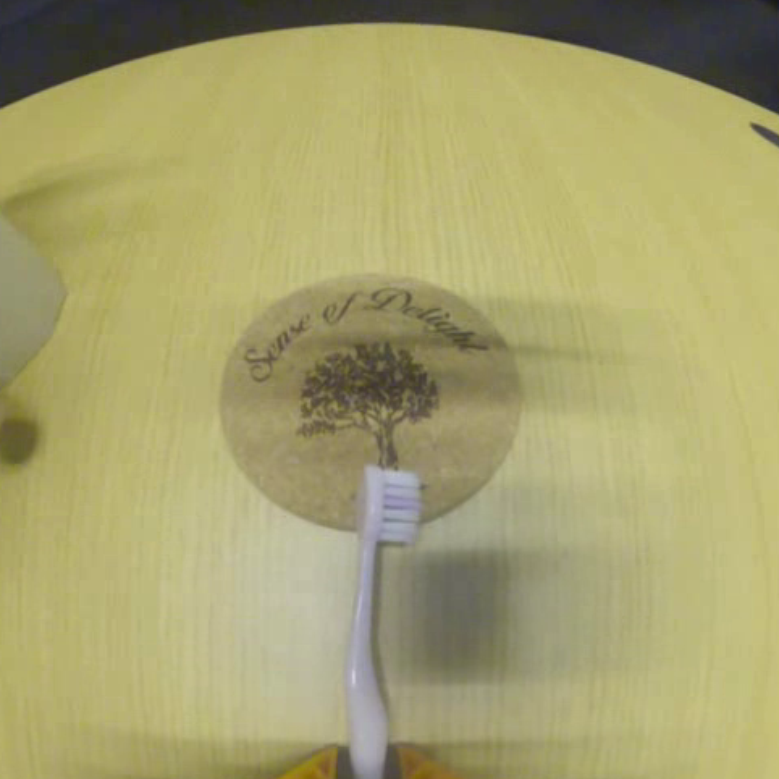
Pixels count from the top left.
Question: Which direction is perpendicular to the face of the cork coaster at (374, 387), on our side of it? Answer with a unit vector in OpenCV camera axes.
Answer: x=-0.03, y=-0.43, z=-0.90

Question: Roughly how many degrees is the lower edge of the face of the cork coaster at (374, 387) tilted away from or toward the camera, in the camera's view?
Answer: 26 degrees toward.

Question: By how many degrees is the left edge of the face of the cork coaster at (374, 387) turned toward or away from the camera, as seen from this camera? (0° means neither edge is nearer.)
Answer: 4 degrees away.

